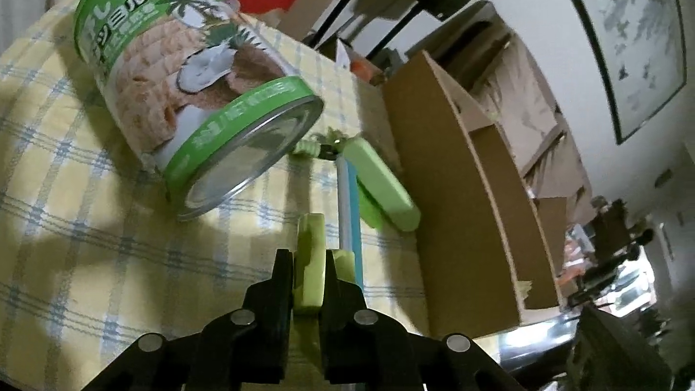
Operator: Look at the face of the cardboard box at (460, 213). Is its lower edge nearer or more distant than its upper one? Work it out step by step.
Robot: Normal (right, down, forward): [-0.78, -0.27, -0.56]
Result: Nearer.
